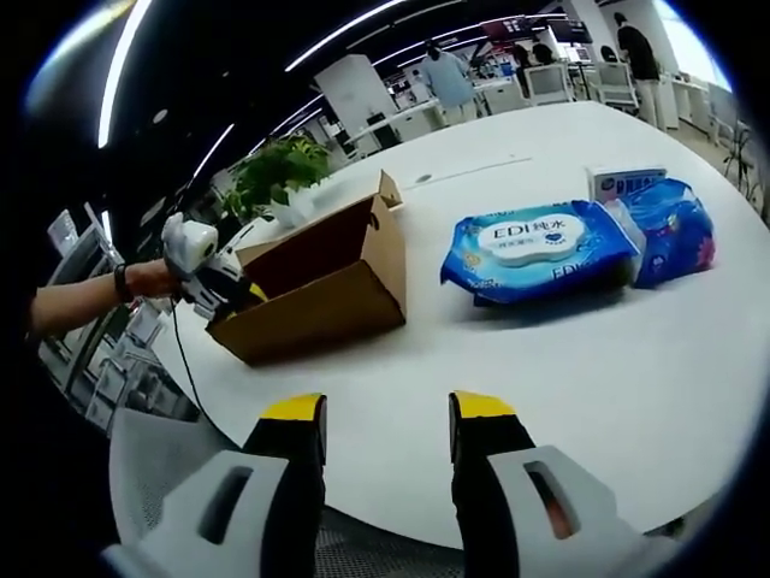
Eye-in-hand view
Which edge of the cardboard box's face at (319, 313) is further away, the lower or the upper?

Lower.

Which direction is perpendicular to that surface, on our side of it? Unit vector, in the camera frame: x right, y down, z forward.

[-0.04, 0.68, -0.73]

